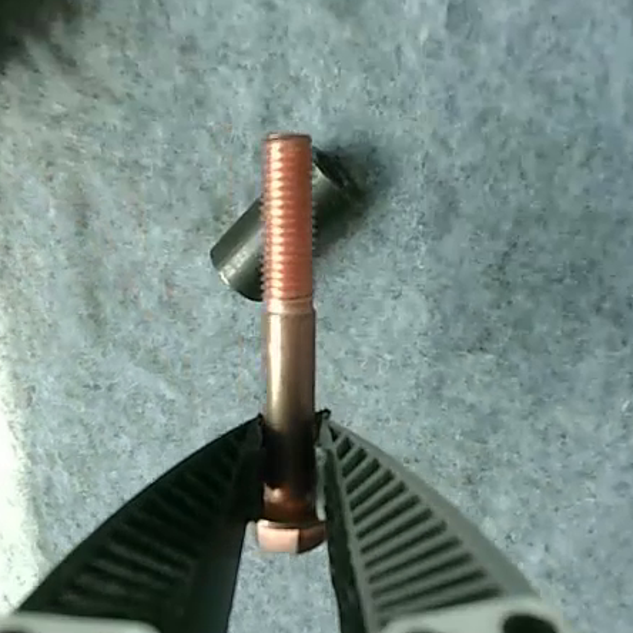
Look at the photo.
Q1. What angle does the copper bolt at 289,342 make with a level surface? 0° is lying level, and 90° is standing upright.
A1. 13°

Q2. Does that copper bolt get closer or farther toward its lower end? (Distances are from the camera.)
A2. farther

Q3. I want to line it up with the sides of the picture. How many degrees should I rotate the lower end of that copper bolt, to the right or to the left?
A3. 0°

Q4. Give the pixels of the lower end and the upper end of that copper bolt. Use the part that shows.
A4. 291,552 and 288,134

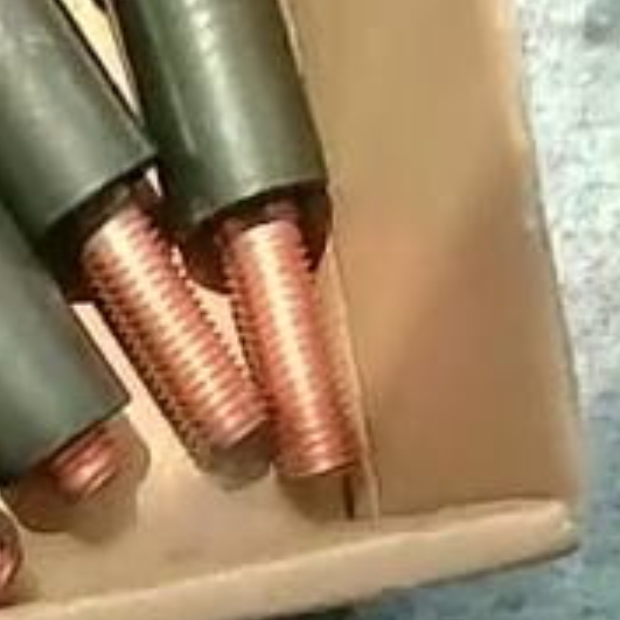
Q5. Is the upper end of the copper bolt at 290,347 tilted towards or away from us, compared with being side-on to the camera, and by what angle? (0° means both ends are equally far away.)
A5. 8° away from us

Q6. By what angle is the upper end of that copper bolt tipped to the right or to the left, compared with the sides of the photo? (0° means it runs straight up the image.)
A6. 18° to the left

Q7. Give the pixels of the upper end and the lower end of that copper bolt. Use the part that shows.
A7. 246,210 and 333,480

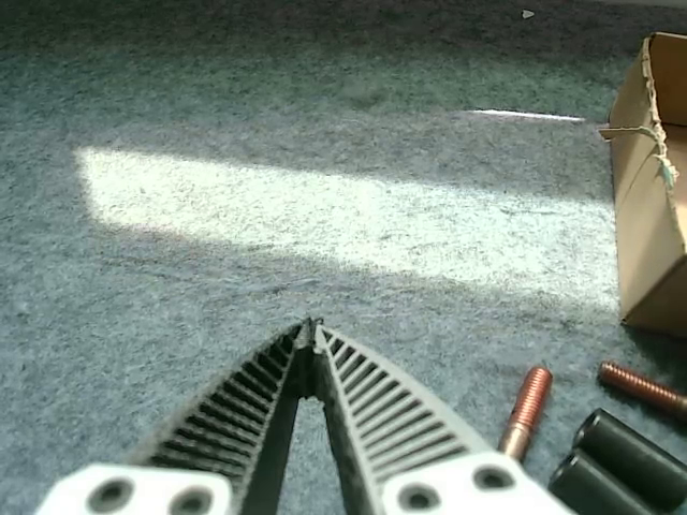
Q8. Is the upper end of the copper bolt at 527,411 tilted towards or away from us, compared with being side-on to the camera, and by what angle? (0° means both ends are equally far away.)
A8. 31° away from us

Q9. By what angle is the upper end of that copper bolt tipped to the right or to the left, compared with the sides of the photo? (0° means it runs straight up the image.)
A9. 21° to the right

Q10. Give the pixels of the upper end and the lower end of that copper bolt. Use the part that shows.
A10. 543,368 and 510,456

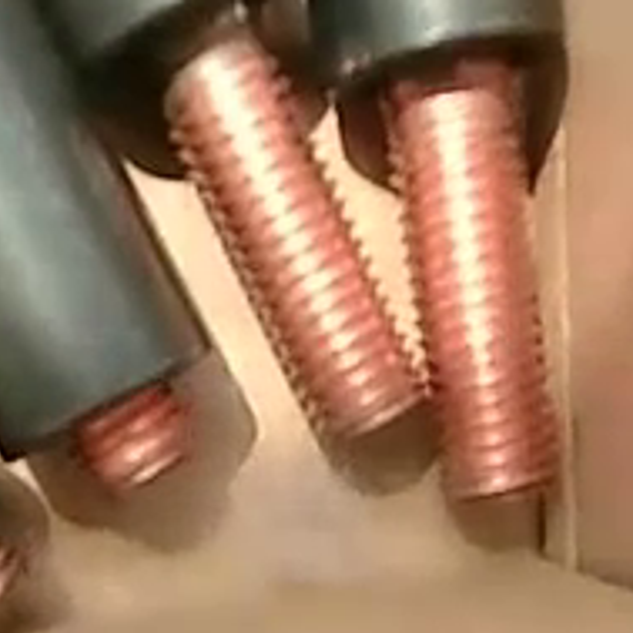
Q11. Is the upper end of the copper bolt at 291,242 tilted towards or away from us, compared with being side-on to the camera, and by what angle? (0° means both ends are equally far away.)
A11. 2° away from us

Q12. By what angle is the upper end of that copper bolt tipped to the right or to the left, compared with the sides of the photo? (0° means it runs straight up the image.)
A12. 24° to the left

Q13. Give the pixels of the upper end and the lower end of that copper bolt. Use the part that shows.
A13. 199,36 and 375,430

